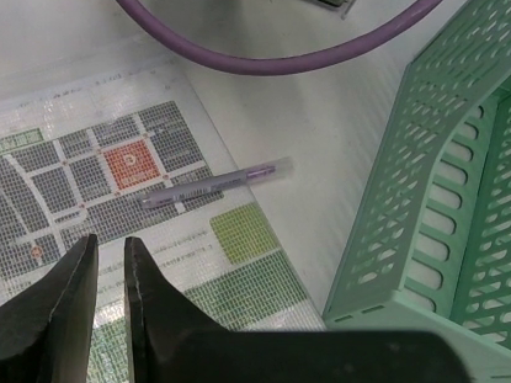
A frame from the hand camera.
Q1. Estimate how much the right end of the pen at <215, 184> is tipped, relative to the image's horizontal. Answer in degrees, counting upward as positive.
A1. 14

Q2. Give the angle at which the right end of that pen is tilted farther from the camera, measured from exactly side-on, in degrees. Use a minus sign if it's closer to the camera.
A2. 25

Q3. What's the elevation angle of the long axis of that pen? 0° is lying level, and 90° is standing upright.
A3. 4 degrees.

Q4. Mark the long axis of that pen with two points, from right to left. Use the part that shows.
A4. <292, 164> and <141, 202>

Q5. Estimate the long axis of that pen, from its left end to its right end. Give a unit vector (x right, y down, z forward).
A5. x=0.85, y=-0.23, z=0.48

